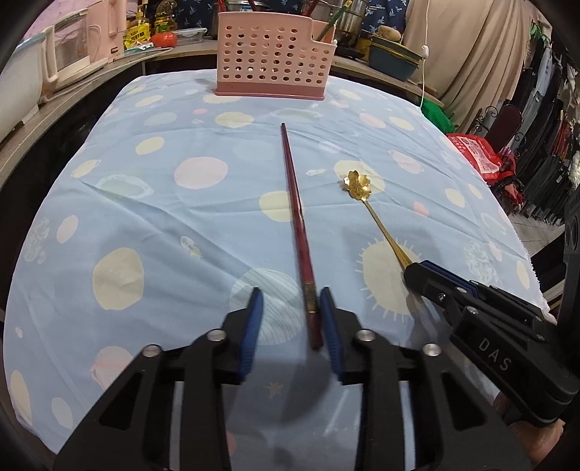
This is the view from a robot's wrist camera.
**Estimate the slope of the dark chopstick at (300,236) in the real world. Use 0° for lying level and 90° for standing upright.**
1 deg

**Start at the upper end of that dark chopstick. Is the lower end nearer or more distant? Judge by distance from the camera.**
Nearer

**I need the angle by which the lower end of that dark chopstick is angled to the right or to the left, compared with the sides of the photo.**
9 deg to the right

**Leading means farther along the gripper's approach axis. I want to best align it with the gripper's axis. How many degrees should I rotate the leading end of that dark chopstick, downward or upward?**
Turn it 40 deg downward

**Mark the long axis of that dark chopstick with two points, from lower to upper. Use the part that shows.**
(317,349) and (282,123)

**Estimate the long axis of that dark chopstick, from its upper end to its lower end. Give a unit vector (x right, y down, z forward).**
[0.10, 0.82, -0.57]

